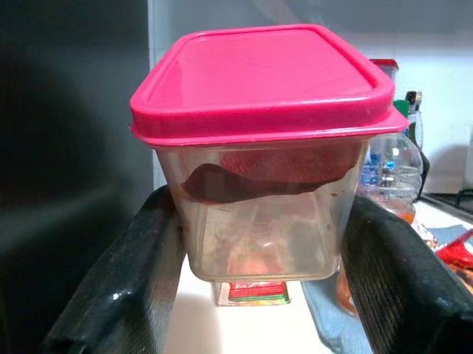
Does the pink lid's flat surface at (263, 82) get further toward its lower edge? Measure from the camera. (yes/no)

No.

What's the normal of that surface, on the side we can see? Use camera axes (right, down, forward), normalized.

x=-0.07, y=-0.84, z=-0.55

